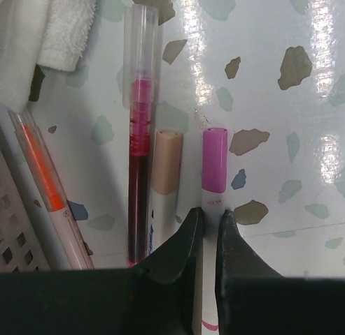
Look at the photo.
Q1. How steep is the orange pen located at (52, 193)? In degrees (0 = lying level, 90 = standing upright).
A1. 1°

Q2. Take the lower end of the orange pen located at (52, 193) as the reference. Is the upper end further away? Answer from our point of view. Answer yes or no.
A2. no

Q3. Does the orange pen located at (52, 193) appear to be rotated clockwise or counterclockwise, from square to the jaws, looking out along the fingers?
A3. CCW

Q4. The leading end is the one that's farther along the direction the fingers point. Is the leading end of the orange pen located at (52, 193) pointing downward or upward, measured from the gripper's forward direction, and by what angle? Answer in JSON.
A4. {"direction": "up", "degrees": 59}

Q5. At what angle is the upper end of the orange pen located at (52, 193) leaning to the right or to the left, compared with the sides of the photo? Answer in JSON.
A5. {"direction": "left", "degrees": 23}

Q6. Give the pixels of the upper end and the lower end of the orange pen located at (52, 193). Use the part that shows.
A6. (17, 109) and (85, 271)

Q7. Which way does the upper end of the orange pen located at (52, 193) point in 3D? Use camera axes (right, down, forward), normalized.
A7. (-0.25, -0.94, -0.24)

